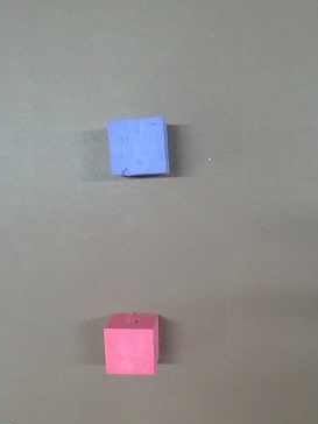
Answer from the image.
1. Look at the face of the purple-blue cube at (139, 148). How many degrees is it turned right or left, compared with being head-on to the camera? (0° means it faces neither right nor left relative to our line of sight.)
5 degrees left
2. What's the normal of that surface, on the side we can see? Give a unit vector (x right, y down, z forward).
[-0.05, 0.13, -0.99]
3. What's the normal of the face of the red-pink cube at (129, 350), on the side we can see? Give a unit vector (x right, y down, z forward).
[-0.13, 0.06, -0.99]
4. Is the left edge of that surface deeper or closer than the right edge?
Deeper
